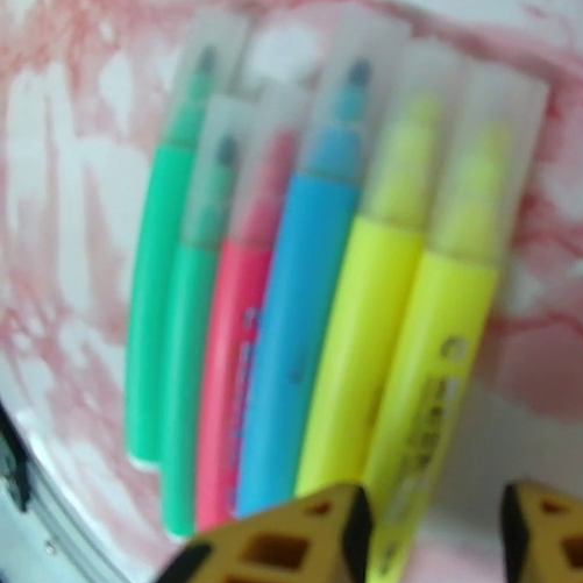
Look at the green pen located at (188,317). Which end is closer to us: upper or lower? upper
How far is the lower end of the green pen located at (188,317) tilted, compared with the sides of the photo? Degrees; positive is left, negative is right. 7
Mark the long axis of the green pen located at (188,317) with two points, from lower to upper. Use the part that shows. (179,536) and (236,98)
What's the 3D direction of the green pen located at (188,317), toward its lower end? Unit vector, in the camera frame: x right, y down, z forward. x=-0.21, y=0.95, z=0.22
